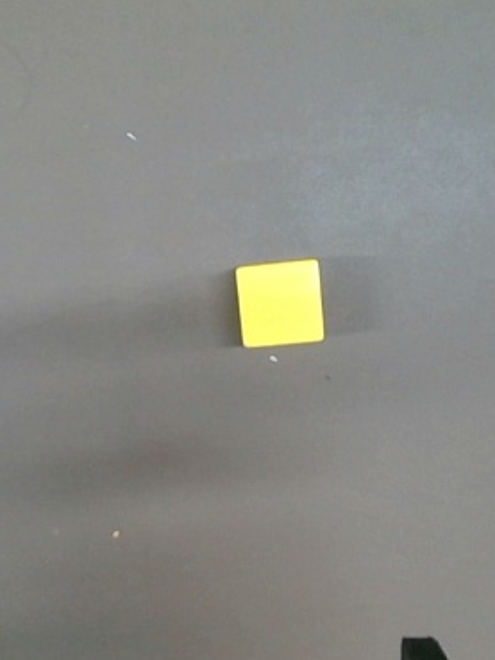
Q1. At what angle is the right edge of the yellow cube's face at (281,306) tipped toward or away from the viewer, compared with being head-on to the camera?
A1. 4 degrees toward

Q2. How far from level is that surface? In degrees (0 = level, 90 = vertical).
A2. 6 degrees

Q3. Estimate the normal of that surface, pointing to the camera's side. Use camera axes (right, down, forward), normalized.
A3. (-0.12, 0.02, -0.99)

